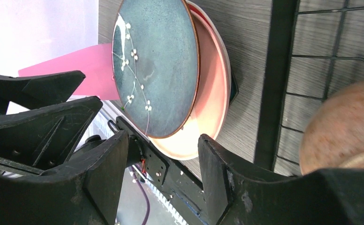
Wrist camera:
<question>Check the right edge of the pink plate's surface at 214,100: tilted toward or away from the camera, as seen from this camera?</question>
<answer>toward</answer>
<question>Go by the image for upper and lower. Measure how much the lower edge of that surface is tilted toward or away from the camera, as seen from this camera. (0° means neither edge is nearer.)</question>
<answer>away by 11°</answer>
